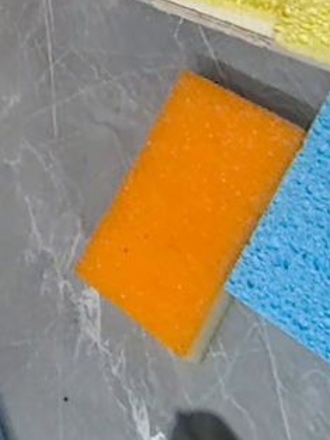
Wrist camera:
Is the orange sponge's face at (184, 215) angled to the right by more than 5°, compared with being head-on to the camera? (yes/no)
No
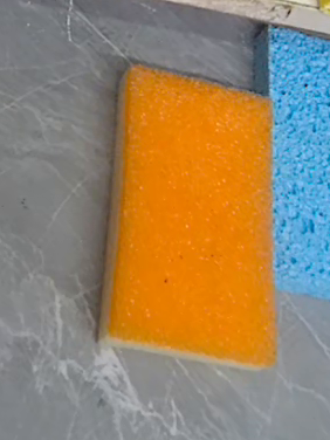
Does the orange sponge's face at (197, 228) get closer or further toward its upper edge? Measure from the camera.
Further
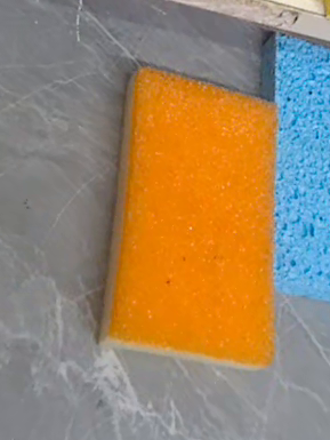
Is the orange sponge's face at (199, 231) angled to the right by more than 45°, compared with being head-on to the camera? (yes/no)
No
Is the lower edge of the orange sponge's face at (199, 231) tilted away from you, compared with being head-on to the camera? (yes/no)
No
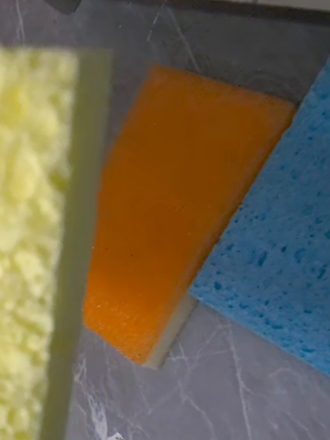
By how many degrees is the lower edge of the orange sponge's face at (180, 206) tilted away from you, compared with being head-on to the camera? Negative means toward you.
-20
